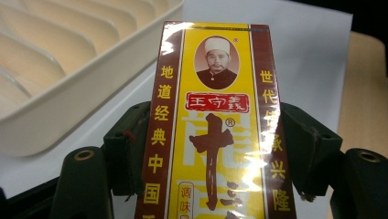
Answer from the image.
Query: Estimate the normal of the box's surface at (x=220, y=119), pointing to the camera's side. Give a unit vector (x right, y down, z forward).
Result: (0.03, -0.31, -0.95)
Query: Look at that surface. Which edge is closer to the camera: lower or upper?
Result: the lower edge
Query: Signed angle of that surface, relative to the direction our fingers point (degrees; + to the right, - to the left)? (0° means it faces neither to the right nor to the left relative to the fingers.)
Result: 2
